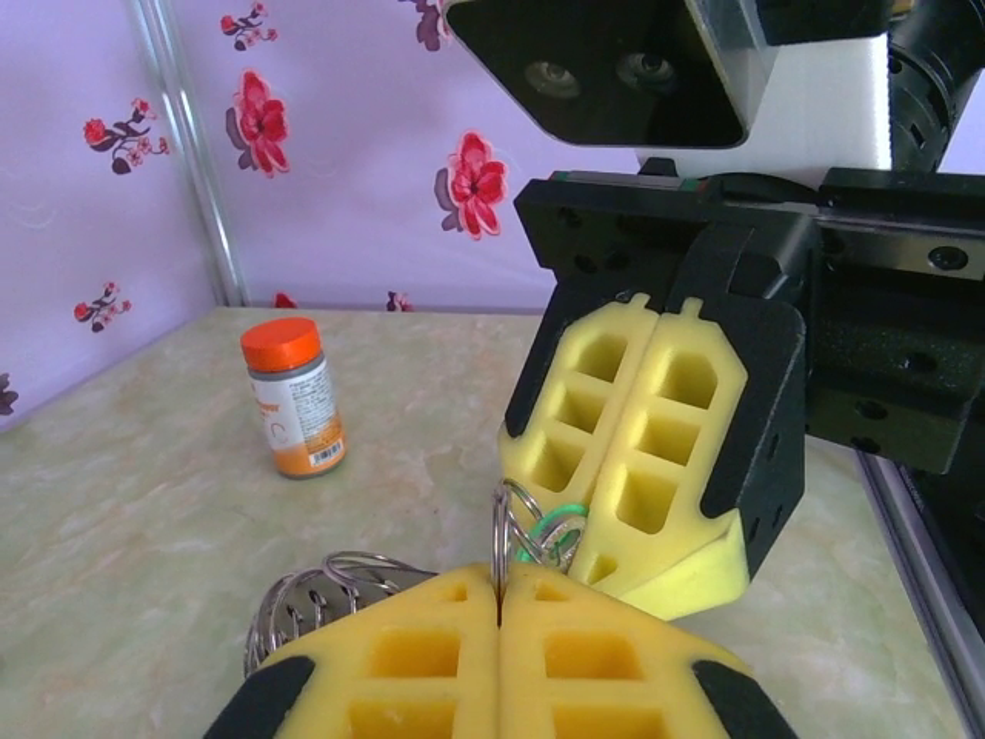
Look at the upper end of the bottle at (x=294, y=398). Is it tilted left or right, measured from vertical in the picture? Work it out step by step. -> Ends: upper (x=275, y=319); lower (x=313, y=476)
Result: left
